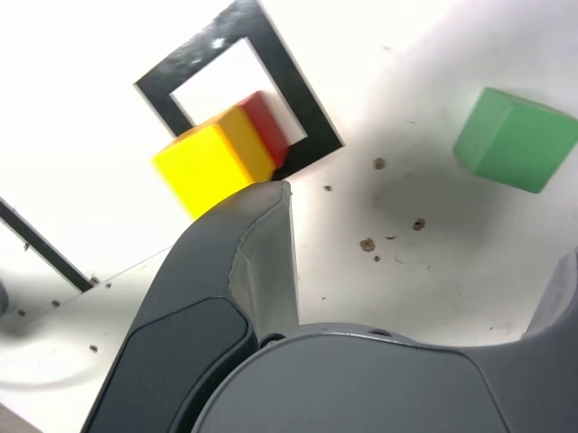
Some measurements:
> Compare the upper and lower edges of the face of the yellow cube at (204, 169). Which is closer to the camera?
upper
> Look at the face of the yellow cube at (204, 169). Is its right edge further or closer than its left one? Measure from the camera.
closer
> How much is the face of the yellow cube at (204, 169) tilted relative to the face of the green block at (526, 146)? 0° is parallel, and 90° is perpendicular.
2 degrees
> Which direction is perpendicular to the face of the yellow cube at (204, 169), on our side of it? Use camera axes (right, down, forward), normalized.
(-0.17, 0.46, -0.87)
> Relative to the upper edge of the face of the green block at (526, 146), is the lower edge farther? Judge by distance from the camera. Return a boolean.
true
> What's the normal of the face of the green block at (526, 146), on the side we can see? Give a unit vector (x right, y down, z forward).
(-0.16, 0.49, -0.86)
